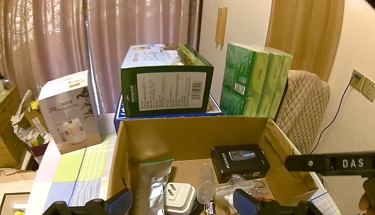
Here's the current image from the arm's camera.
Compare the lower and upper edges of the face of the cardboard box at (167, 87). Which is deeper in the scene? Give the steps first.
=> Normal (right, down, forward): x=0.21, y=0.50, z=-0.84
Result: the lower edge
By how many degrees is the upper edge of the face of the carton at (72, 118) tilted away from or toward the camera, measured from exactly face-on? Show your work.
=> Normal (right, down, forward): x=0.46, y=0.48, z=-0.75
Result: toward the camera by 31 degrees
